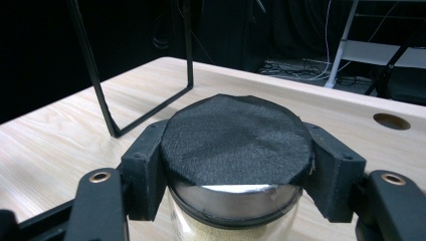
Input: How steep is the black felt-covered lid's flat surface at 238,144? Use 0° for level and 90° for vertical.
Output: 8 degrees.
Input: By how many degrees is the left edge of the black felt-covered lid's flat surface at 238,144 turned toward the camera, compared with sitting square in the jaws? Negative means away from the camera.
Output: -5
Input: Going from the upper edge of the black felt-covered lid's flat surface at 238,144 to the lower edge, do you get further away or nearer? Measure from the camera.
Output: Nearer.
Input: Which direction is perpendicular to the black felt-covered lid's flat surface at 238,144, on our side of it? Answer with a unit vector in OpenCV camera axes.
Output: x=-0.08, y=-0.77, z=-0.64
